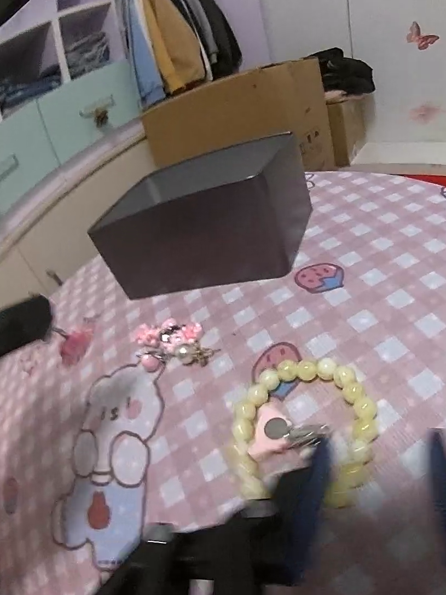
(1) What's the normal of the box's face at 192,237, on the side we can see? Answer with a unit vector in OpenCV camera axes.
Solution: x=-0.31, y=0.68, z=-0.66
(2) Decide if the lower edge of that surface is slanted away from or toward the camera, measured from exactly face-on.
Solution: away
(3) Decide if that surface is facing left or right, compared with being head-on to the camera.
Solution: left
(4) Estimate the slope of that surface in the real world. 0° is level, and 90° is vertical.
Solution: 90 degrees
